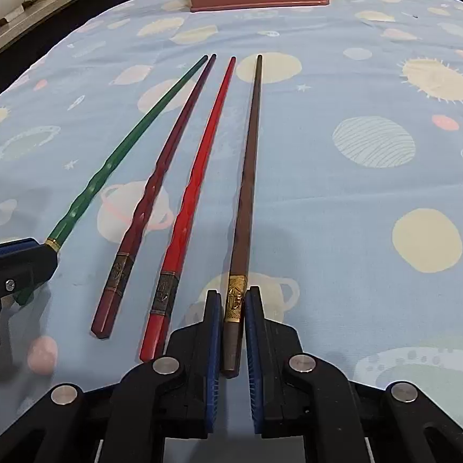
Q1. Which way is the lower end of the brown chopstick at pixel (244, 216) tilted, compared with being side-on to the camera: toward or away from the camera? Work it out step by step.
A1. Ends: lower (227, 377); upper (259, 55)
Axis, upper to lower (right, down, forward): x=-0.10, y=0.82, z=-0.56
Result: toward the camera

